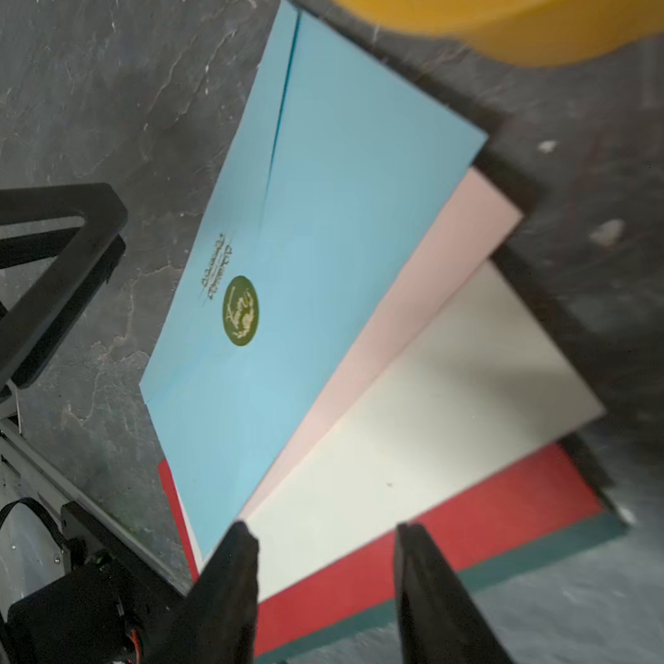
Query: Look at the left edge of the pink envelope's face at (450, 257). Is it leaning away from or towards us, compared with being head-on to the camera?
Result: Away
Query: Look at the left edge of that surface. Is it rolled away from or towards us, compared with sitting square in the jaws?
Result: Away
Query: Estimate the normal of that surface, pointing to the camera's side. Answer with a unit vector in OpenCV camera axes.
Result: [-0.62, 0.22, -0.75]
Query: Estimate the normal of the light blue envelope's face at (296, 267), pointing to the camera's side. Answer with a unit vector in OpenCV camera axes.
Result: [-0.63, 0.12, -0.77]
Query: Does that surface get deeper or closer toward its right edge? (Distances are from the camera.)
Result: Closer
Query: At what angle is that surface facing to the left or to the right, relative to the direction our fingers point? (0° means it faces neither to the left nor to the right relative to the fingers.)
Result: 41° left
